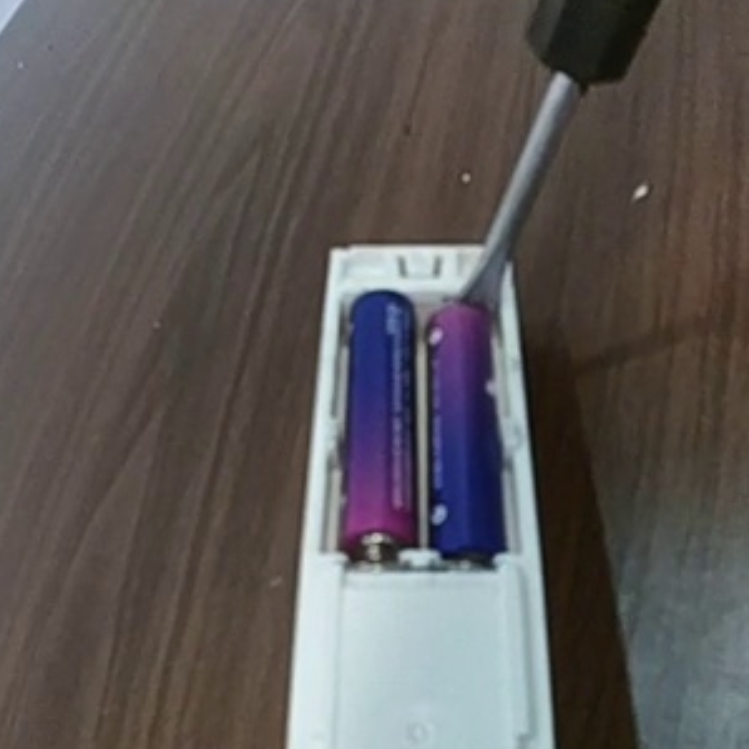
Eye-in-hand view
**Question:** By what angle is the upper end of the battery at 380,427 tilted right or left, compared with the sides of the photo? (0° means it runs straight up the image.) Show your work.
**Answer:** Ends: upper 383,292; lower 378,561
Result: Right by 1°.

